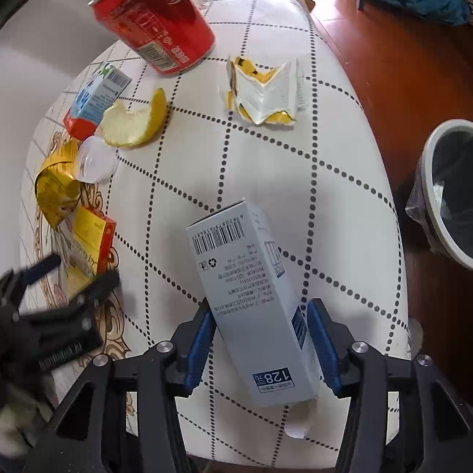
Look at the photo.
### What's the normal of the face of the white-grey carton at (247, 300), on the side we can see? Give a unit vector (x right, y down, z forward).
x=-0.32, y=-0.07, z=-0.95

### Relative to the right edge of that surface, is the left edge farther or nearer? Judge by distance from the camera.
Farther.

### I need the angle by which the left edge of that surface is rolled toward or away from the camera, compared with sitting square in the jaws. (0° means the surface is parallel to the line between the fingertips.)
Away by 12°.

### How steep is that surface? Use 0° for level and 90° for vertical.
3°.

